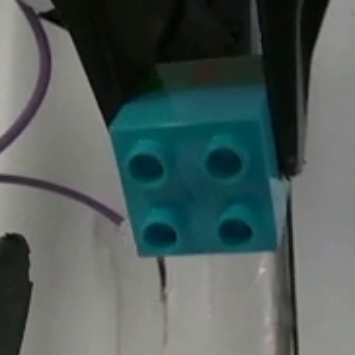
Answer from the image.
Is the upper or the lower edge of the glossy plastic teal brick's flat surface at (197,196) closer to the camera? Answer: upper
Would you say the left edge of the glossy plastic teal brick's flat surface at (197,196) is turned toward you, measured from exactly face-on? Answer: no
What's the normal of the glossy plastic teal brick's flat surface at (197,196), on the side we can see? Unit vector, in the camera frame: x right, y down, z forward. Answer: (-0.17, 0.46, -0.87)
